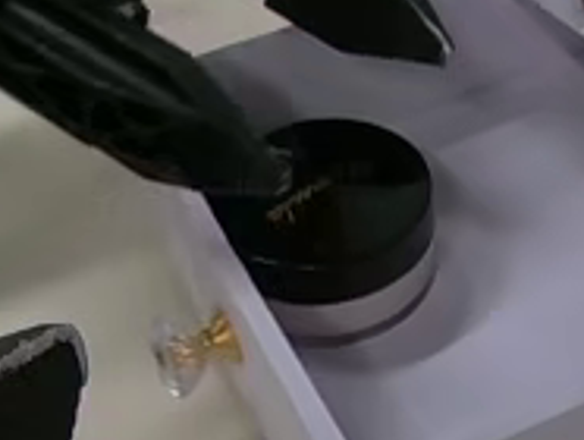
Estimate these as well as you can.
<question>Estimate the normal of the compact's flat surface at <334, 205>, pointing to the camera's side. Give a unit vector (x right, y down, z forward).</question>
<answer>x=-0.06, y=-0.68, z=-0.73</answer>
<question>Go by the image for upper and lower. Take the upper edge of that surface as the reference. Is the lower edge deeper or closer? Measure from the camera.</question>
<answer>Closer.</answer>
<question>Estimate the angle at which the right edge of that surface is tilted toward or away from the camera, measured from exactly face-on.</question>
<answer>3° toward the camera.</answer>
